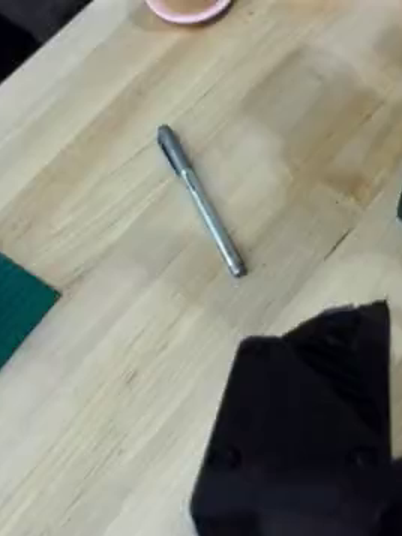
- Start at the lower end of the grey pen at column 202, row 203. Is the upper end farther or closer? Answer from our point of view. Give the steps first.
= Ends: upper column 160, row 126; lower column 241, row 275
Axis, lower to upper (right, down, forward): (-0.41, -0.83, 0.39)
Result: farther
